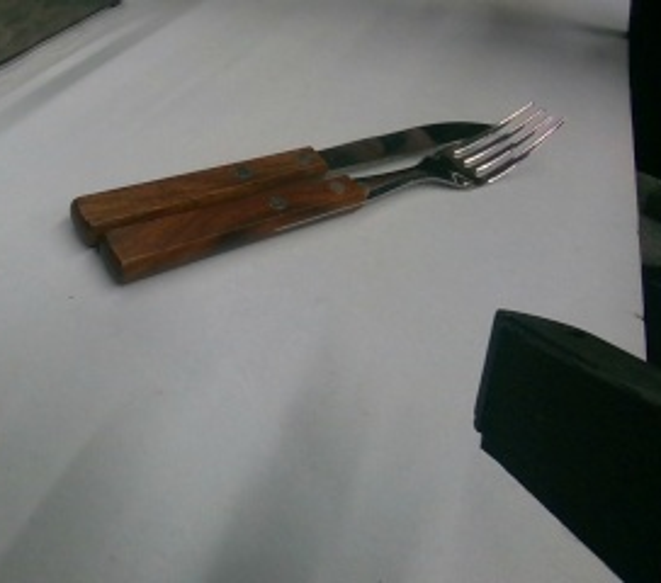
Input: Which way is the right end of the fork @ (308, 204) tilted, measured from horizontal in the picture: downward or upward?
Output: upward
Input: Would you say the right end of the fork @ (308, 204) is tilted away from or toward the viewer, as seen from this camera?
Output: away from the viewer
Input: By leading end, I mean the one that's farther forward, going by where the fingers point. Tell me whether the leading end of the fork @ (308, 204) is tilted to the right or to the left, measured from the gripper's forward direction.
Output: to the right
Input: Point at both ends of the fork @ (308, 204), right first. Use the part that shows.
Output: (565, 135) and (102, 259)
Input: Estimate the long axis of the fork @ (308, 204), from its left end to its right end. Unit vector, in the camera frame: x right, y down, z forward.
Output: (0.72, -0.27, 0.63)
